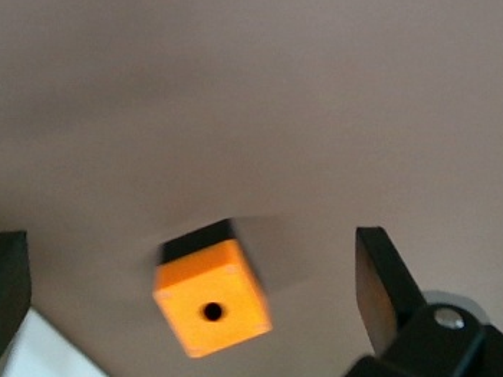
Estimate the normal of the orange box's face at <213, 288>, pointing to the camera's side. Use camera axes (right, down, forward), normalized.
[0.07, 0.53, -0.85]
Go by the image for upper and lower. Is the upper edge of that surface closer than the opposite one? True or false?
True.
